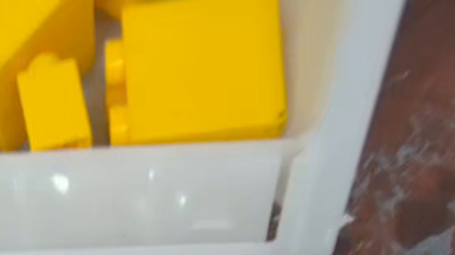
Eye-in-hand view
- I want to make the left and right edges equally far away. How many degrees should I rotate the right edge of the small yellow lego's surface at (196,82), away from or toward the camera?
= turn it toward the camera by 6°
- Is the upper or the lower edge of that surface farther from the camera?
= upper
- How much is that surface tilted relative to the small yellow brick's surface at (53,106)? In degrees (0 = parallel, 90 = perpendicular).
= 1°
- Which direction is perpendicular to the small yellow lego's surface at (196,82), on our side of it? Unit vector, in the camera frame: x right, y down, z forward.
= x=0.14, y=-0.53, z=-0.84
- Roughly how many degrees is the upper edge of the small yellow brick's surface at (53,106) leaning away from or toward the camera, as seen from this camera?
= away by 33°
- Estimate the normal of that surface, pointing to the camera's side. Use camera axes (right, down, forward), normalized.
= x=0.14, y=-0.52, z=-0.84
